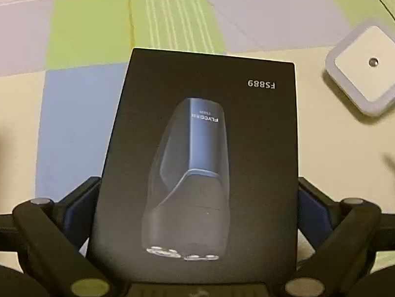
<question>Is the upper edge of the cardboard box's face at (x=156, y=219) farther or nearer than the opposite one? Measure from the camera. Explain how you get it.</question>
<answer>Normal (right, down, forward): (0.02, -0.42, -0.91)
Result: farther</answer>
